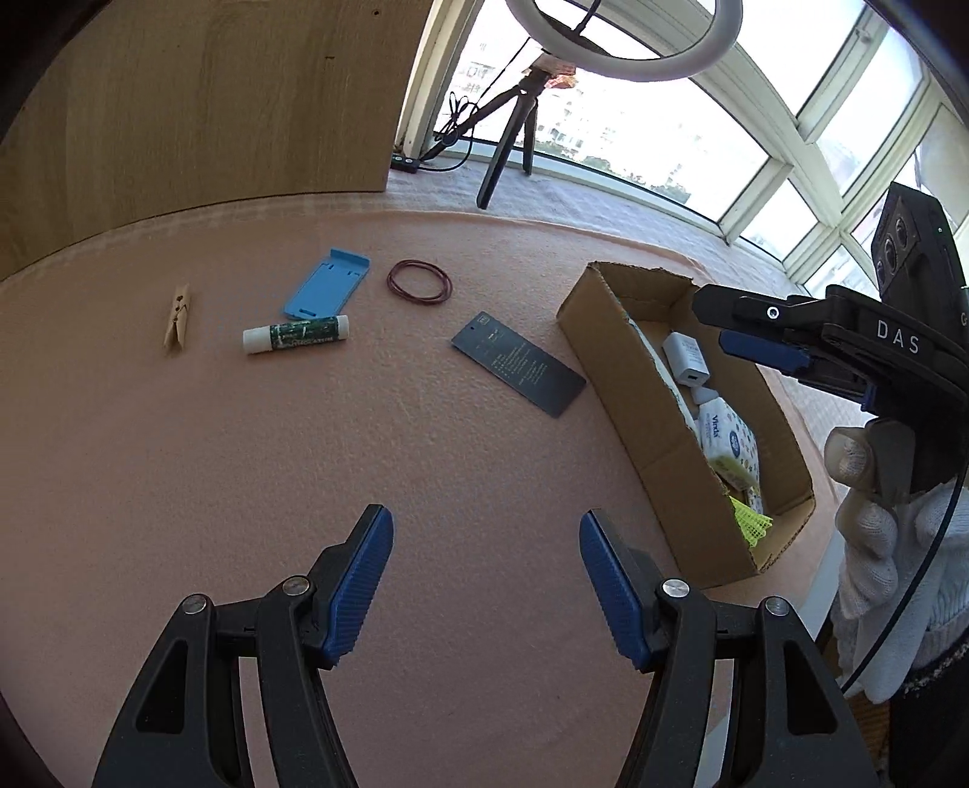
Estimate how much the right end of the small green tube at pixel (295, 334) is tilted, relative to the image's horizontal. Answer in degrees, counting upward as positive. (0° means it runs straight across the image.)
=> 8
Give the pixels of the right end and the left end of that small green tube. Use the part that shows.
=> (348, 327) and (242, 343)
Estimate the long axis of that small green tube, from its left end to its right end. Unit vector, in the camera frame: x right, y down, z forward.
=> x=0.87, y=-0.15, z=0.47
